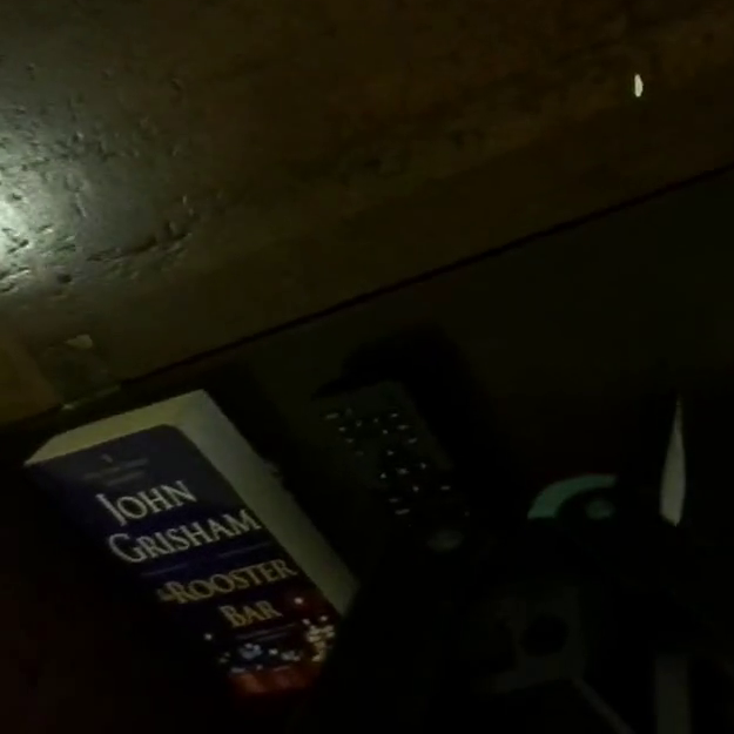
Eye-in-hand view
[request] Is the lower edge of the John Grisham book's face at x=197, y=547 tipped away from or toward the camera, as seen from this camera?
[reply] Away
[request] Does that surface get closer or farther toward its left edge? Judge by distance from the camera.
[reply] Farther
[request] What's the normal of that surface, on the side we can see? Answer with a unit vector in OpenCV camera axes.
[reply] (-0.42, 0.53, -0.74)
